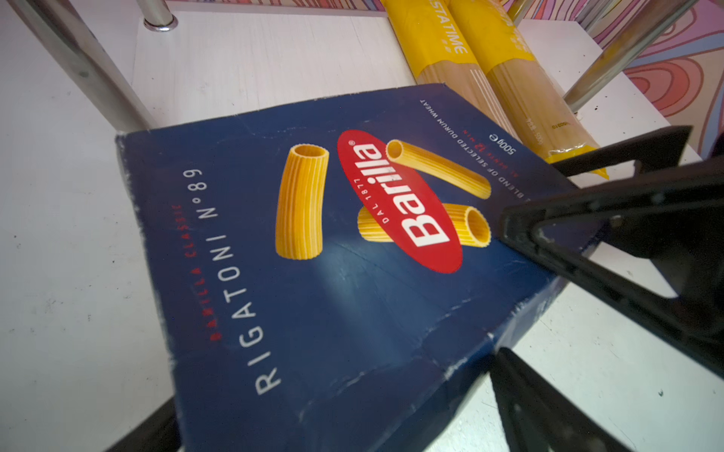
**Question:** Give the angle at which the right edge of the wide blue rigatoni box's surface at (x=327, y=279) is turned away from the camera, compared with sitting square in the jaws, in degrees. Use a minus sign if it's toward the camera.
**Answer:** 10

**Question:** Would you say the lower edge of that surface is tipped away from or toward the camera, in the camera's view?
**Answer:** Toward the camera

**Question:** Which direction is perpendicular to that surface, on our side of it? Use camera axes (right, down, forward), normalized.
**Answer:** x=0.18, y=-0.59, z=-0.79

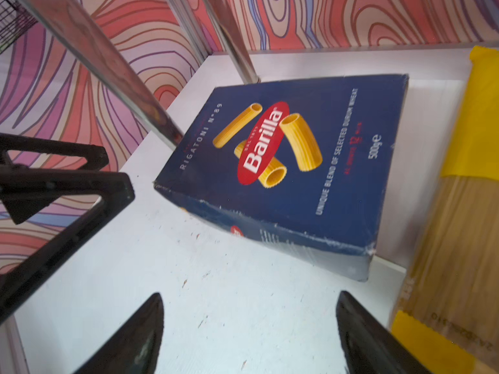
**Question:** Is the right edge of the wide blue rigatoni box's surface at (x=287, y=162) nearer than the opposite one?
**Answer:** Yes

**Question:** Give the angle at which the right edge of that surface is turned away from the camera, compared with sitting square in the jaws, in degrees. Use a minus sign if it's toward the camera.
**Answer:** -24

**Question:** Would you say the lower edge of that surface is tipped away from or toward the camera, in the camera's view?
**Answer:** Toward the camera

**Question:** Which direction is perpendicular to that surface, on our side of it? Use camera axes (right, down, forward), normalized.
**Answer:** x=-0.39, y=-0.50, z=-0.77

